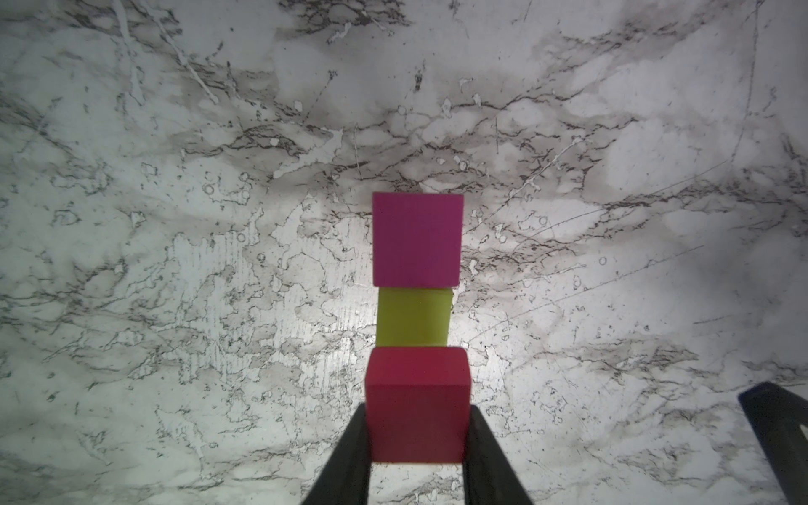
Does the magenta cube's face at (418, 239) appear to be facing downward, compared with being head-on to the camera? yep
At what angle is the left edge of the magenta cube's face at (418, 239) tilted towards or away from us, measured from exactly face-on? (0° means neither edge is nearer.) towards us by 6°
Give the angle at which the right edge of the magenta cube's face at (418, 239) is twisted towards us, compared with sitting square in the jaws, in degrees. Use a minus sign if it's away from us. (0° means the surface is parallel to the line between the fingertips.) -4
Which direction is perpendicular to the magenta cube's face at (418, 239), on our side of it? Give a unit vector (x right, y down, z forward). (0.05, 0.20, -0.98)
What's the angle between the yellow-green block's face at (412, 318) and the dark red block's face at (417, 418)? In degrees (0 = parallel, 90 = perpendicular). 9°
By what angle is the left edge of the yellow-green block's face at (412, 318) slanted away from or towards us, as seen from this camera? towards us by 4°
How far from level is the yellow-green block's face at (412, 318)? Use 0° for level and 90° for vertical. 1°
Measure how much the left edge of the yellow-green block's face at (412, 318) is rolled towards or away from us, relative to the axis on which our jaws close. towards us by 4°
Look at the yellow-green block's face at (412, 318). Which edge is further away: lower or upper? the lower edge
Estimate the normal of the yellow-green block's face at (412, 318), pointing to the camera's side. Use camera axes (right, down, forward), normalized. (0.04, 0.19, -0.98)
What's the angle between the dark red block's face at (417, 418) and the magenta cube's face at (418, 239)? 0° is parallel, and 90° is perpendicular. 10°
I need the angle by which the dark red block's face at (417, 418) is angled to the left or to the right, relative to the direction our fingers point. to the left by 3°
